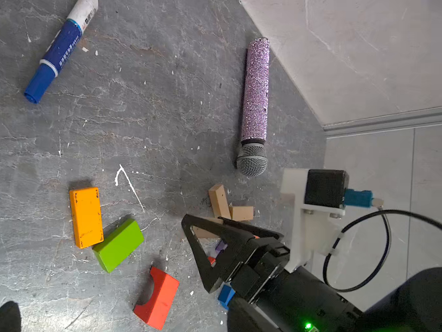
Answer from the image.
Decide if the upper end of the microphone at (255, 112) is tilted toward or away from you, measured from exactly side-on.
Away.
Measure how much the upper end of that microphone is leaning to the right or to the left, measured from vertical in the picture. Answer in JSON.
{"direction": "right", "degrees": 4}
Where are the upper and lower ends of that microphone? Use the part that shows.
(259, 38) and (251, 176)
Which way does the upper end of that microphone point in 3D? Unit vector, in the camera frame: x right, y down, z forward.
x=0.06, y=-0.97, z=0.24
